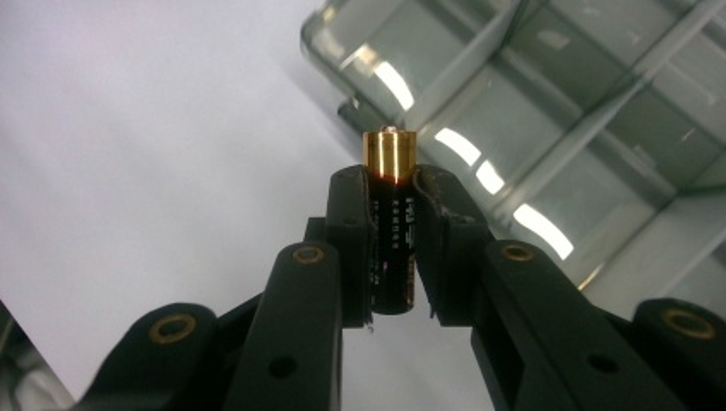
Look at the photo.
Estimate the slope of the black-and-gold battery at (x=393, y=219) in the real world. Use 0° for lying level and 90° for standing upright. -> 8°
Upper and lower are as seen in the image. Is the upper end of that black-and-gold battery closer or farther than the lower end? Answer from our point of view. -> closer
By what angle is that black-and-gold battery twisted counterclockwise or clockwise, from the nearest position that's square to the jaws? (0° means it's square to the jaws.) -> 3° counterclockwise
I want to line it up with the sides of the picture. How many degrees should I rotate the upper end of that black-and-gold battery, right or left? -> turn it 2° right
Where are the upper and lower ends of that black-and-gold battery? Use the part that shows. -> (x=389, y=127) and (x=396, y=314)
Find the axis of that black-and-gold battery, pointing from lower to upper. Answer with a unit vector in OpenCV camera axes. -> x=-0.04, y=-0.99, z=-0.11
